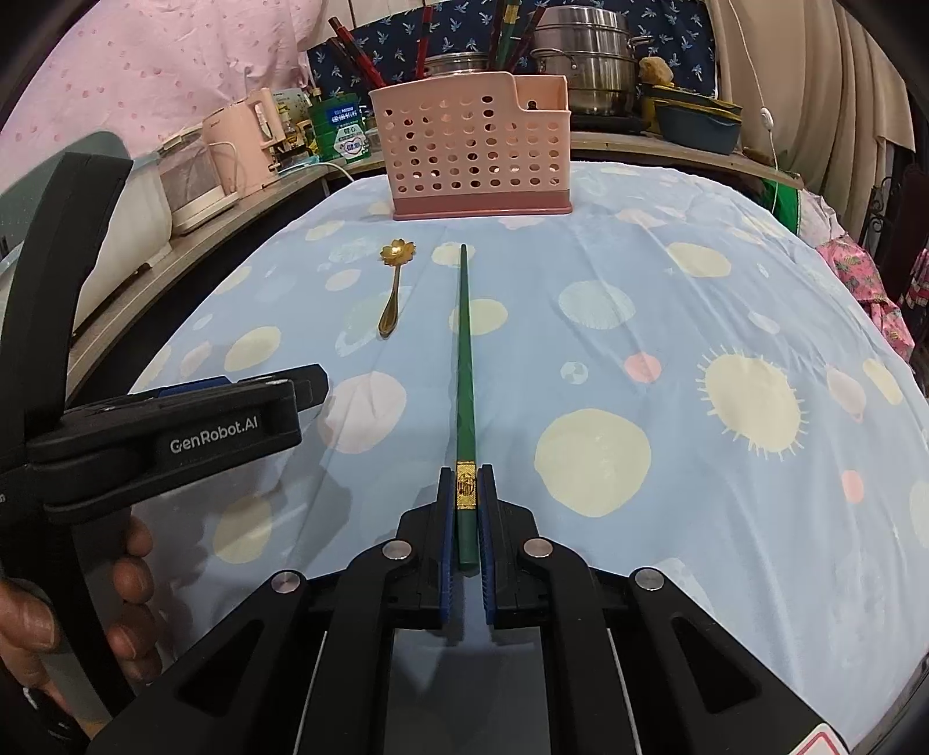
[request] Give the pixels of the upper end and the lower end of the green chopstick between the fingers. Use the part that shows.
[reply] (463, 244) and (467, 570)
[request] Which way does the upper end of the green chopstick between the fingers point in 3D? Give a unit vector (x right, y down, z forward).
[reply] (-0.01, -0.68, 0.74)
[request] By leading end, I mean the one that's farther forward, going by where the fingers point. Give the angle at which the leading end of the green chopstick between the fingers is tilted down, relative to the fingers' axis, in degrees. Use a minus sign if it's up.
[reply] -30
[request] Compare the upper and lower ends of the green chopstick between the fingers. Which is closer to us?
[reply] lower
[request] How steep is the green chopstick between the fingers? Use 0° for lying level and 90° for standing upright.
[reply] 3°
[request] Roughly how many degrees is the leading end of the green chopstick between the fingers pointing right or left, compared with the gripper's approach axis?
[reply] left by 1°
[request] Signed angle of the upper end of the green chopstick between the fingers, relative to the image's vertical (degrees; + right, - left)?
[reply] -1
